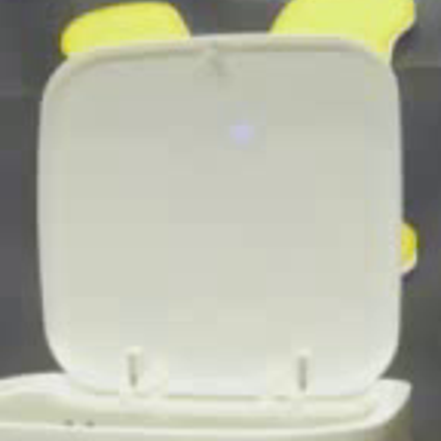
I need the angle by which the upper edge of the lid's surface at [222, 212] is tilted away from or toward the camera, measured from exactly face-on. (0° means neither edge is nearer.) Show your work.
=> Normal (right, down, forward): x=-0.27, y=-0.01, z=-0.96
Result: away from the camera by 1°
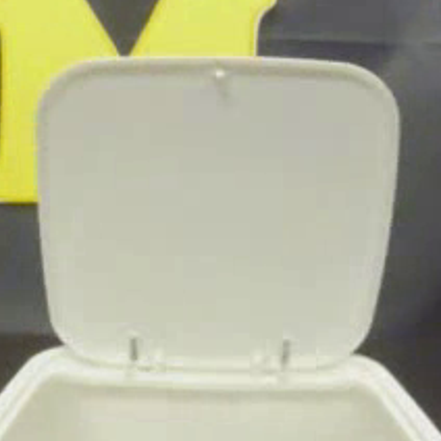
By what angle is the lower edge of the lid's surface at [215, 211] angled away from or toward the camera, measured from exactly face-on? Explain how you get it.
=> Normal (right, down, forward): x=0.03, y=0.20, z=-0.98
Result: away from the camera by 11°
